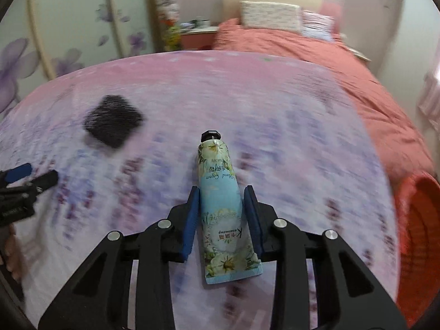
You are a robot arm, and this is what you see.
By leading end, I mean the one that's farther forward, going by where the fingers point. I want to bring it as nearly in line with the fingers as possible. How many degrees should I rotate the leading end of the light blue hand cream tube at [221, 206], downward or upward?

Turn it downward by 38°

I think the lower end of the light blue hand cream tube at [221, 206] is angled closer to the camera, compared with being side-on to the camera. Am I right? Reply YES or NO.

YES

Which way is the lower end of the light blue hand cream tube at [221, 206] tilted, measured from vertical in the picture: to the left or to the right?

To the right

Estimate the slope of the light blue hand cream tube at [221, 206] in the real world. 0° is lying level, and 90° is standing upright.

2°

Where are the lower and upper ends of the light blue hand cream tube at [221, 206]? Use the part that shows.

[234, 281] and [209, 130]

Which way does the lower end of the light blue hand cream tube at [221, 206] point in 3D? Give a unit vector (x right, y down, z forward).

(0.15, 0.84, -0.53)

